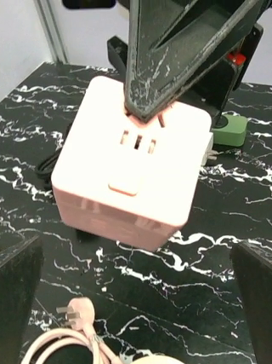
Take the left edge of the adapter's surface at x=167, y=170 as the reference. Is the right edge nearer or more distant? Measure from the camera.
More distant
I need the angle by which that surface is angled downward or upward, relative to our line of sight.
Upward by 22°
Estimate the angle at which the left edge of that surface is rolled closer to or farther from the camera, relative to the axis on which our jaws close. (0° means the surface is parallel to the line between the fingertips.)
Closer to the camera by 6°
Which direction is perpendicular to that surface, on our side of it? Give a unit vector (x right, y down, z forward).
x=0.10, y=-0.34, z=-0.93
